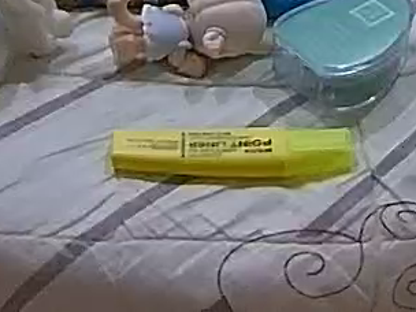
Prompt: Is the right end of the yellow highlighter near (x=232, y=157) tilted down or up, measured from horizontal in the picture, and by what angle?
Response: 0 degrees.

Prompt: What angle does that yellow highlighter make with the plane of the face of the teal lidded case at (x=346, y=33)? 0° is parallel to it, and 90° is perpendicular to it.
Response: 2 degrees.

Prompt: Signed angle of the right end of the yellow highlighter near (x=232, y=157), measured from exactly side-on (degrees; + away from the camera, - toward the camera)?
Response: 0

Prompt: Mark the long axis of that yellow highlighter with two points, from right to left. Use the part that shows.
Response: (x=356, y=152) and (x=108, y=153)

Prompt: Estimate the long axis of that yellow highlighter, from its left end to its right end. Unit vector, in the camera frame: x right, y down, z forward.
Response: x=1.00, y=-0.01, z=-0.03

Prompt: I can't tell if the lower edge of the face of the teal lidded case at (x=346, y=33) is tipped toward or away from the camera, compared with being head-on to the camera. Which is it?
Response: Toward.

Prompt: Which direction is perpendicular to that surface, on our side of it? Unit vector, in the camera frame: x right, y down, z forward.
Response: x=-0.06, y=-0.61, z=-0.79

